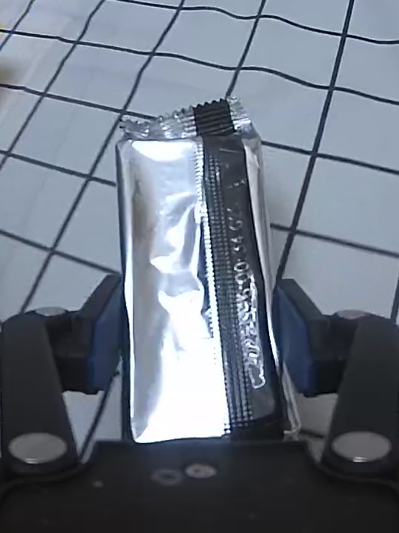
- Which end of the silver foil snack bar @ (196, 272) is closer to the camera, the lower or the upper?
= Lower.
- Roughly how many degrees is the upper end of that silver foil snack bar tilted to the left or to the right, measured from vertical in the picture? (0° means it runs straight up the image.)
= Left by 3 degrees.
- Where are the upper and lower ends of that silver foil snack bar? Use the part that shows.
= (188, 100) and (205, 442)
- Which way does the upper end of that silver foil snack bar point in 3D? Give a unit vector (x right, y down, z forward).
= [-0.05, -0.93, 0.37]
